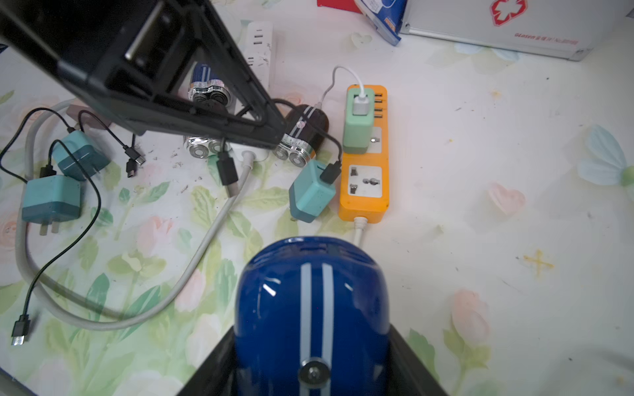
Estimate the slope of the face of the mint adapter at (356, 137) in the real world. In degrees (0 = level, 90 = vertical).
89°
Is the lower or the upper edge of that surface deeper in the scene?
the lower edge
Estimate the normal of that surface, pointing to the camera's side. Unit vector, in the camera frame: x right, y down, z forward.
(-0.13, 0.91, -0.39)
